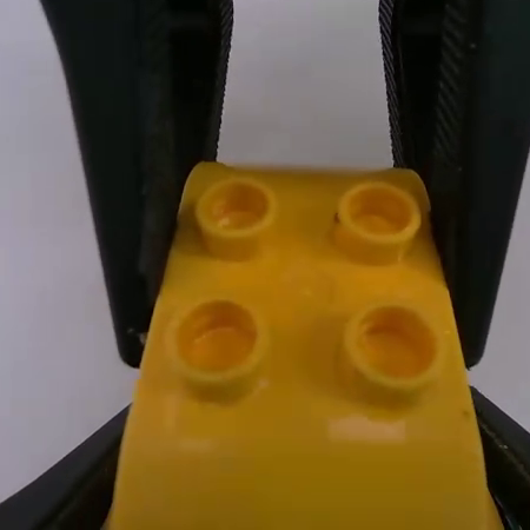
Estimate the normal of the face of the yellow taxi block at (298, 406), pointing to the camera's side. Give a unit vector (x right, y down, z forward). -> x=-0.05, y=-0.48, z=-0.87
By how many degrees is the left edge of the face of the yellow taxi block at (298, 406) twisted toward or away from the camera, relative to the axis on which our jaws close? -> Toward by 2°
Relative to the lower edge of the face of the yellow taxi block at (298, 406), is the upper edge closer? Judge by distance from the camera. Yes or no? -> No
